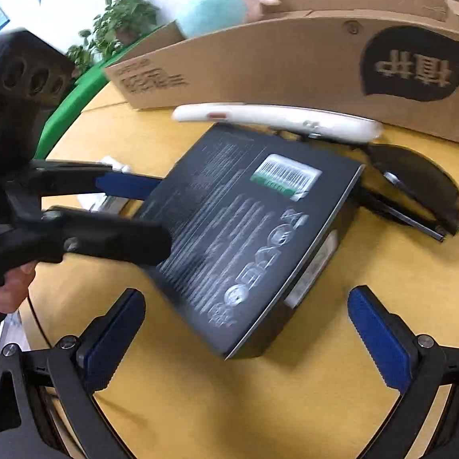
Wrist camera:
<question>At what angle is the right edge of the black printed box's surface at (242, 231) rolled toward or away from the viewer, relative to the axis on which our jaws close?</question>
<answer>22 degrees toward.</answer>
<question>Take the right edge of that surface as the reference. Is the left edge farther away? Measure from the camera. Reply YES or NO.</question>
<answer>YES</answer>
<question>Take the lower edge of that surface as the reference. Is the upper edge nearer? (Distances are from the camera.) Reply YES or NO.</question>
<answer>NO</answer>
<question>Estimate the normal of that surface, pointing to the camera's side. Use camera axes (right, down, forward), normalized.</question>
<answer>[-0.43, -0.44, -0.79]</answer>
